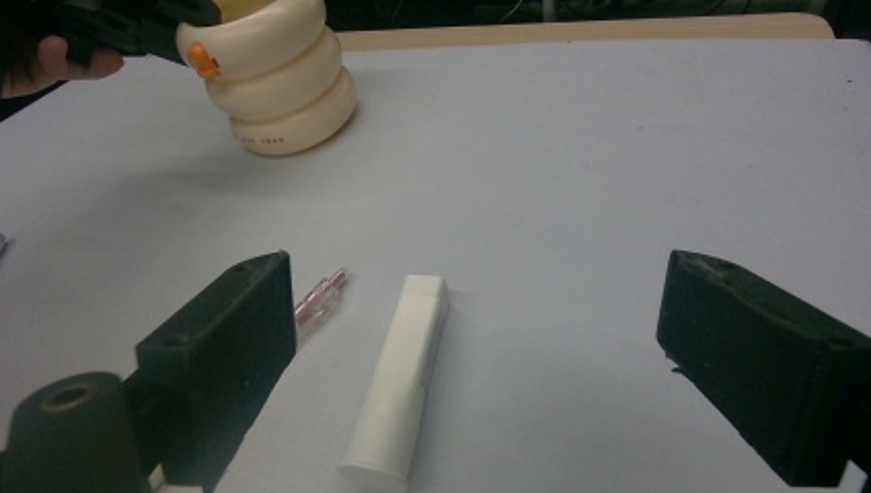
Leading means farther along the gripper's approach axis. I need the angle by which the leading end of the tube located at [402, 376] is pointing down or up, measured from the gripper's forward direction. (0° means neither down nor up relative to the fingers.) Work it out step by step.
Ends: upper [432, 275]; lower [368, 491]
Axis, lower to upper (right, down, forward): [0.22, -0.72, 0.65]
Fingers: [-0.01, -0.30, 0.96]
Result: 31 degrees up.
